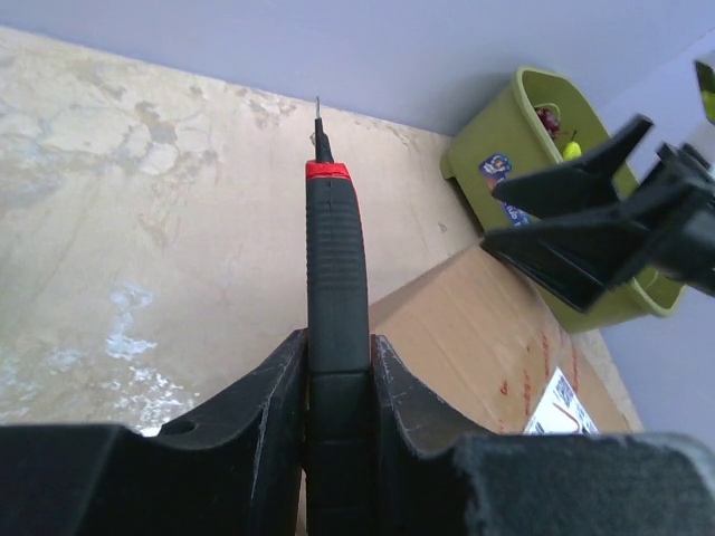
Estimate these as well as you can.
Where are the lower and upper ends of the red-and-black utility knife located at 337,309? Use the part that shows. 346,532 and 329,101
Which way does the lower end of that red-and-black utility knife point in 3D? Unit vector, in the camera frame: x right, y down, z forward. x=0.05, y=0.94, z=-0.35
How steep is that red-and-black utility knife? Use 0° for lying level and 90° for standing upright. 6 deg
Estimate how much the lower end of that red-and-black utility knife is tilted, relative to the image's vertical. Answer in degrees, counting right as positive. 2
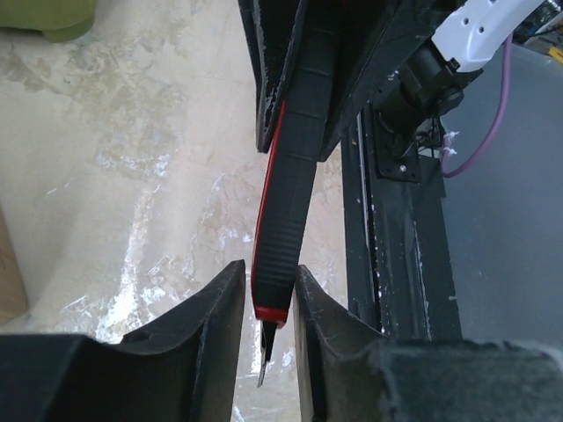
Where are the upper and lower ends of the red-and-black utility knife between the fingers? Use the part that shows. 323,0 and 254,385
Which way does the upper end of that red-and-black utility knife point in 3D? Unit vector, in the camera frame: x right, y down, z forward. x=0.17, y=-0.98, z=0.01
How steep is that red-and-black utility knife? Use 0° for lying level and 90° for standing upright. 24 deg
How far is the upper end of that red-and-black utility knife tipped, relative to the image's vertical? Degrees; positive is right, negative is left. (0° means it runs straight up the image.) 10
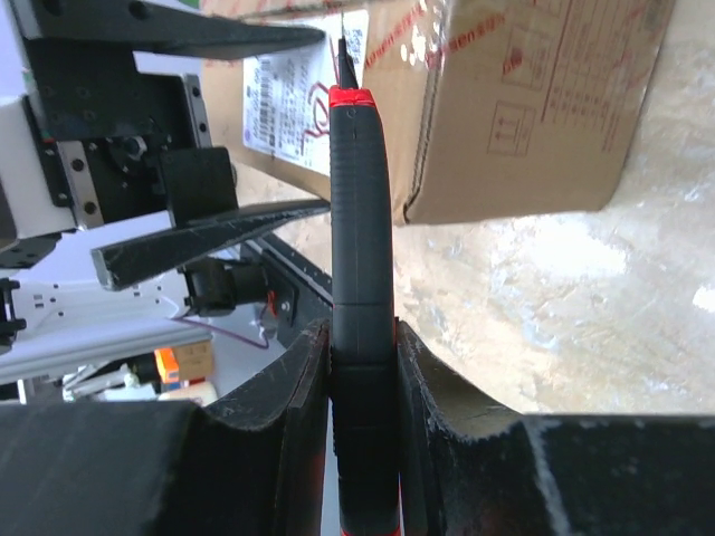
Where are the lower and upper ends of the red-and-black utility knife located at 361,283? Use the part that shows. 367,535 and 355,37
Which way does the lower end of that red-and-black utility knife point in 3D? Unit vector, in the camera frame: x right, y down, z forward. x=0.02, y=1.00, z=-0.10
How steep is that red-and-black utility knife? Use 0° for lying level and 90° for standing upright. 9 deg
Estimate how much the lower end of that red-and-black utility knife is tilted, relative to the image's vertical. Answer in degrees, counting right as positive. 1
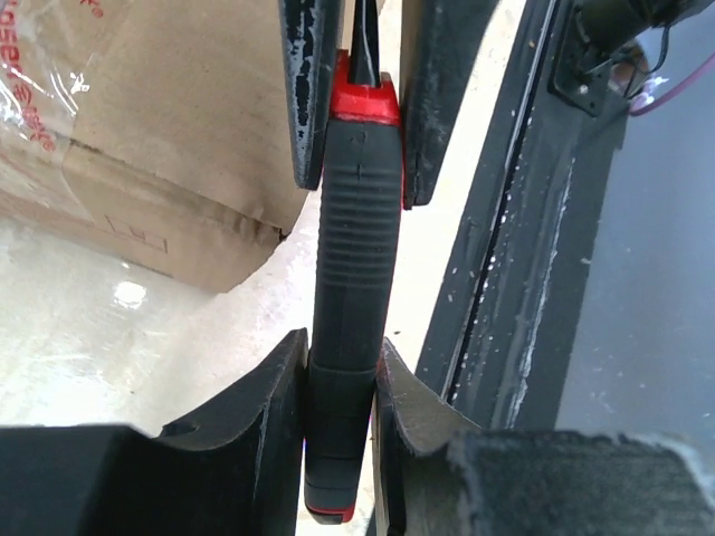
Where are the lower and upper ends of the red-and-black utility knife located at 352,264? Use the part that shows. 333,523 and 372,0
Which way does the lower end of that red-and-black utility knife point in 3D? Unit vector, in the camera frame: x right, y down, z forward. x=-0.07, y=0.90, z=0.43
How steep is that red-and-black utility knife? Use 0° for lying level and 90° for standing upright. 34 deg
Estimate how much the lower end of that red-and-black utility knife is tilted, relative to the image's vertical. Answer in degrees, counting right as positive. -4
